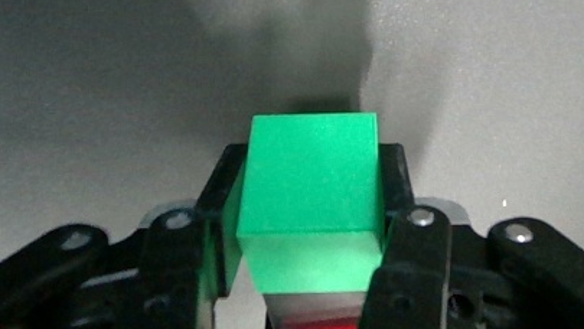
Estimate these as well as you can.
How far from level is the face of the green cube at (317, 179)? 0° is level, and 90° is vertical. 87°.
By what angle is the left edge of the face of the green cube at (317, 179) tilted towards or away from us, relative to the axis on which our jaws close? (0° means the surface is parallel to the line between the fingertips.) Towards by 2°.
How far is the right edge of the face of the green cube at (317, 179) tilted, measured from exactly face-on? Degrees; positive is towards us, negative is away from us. 2
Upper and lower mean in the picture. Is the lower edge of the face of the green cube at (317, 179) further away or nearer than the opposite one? Nearer.
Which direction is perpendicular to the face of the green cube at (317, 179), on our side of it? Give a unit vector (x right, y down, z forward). (-0.06, -0.55, -0.83)
